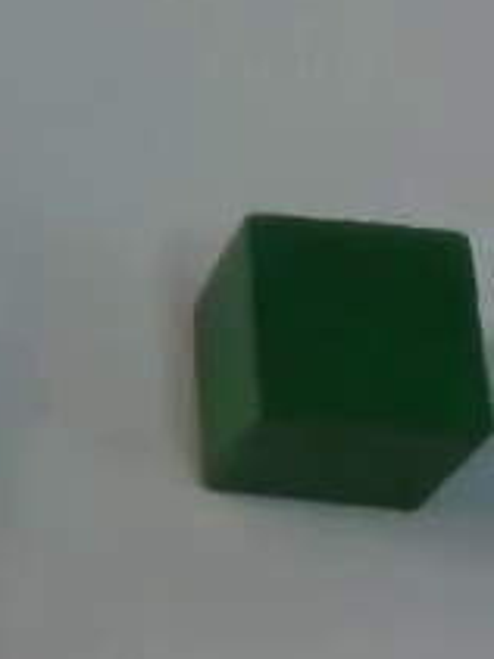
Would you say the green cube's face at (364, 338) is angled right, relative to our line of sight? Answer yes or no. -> yes
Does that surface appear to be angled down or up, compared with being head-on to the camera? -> up
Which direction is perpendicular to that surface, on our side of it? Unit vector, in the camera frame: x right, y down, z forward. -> [0.25, -0.42, -0.87]
